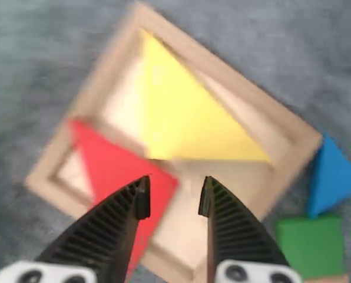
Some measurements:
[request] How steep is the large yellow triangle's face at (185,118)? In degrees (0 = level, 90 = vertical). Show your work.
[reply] Normal (right, down, forward): [0.02, 0.13, -0.99]
Up: [0.02, 0.13, -0.99]
Result: 0 degrees
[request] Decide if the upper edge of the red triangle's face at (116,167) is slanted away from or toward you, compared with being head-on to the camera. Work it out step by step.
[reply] Normal (right, down, forward): [0.02, 0.19, -0.98]
Result: Toward
